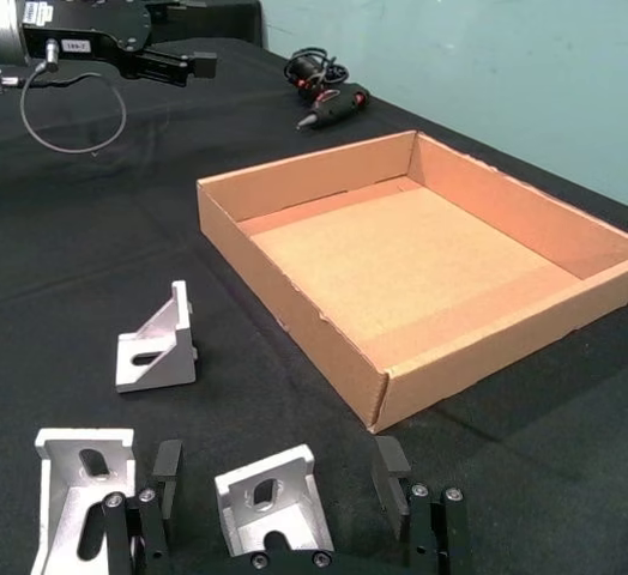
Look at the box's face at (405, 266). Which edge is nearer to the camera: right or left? Left.
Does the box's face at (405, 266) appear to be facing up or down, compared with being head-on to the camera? Up.
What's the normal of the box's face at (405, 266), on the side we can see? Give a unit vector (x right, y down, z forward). (0.10, -0.77, -0.64)
